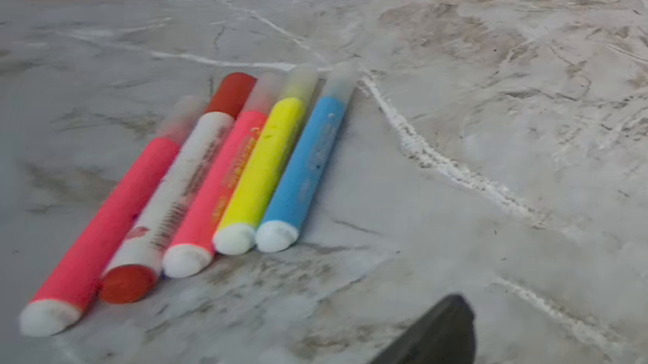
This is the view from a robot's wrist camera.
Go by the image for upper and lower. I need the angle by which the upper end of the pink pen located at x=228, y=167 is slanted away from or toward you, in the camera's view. away from me by 49 degrees
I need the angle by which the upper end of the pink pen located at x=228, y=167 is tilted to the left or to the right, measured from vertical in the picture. to the right by 26 degrees
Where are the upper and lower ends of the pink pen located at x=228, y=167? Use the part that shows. x=275, y=71 and x=173, y=277
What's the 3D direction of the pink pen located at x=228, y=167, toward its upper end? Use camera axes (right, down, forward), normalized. x=0.12, y=-0.66, z=0.74
